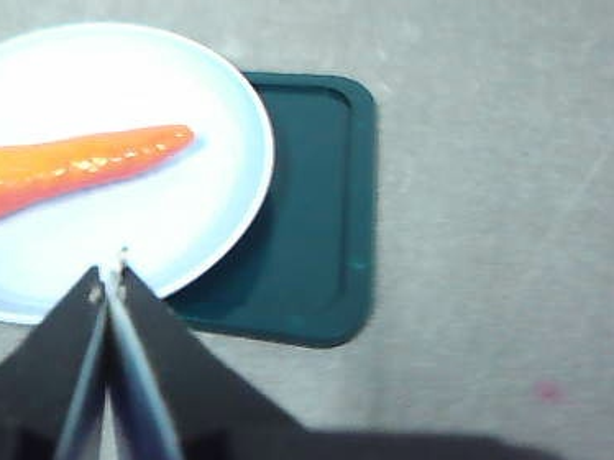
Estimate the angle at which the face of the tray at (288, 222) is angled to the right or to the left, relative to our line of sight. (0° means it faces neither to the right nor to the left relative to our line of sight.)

3° right

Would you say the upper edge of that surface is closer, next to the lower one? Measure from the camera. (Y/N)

N

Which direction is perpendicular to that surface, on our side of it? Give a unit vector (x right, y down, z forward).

x=0.06, y=-0.59, z=-0.80

